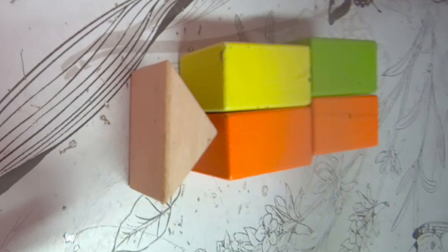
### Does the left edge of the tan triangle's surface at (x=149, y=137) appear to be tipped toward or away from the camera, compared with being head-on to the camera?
away

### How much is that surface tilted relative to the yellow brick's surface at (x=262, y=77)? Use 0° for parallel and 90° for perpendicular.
86 degrees

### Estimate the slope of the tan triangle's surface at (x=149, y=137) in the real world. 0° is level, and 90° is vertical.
86 degrees

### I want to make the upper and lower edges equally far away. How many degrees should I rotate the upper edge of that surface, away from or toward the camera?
turn it away from the camera by 2 degrees

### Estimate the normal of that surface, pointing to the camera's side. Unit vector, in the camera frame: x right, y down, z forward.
(-0.61, 0.00, -0.79)

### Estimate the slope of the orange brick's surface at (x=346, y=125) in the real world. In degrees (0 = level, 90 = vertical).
0 degrees

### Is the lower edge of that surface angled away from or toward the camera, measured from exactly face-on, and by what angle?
away by 3 degrees

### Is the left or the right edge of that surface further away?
right

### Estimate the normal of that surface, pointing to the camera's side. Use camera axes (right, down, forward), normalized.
(0.75, 0.02, -0.67)

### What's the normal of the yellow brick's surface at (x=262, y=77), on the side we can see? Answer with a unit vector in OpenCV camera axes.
(0.74, 0.04, -0.67)

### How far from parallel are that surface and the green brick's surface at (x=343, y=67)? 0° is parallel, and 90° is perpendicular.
1 degree

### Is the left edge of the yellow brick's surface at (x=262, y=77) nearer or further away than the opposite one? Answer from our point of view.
nearer

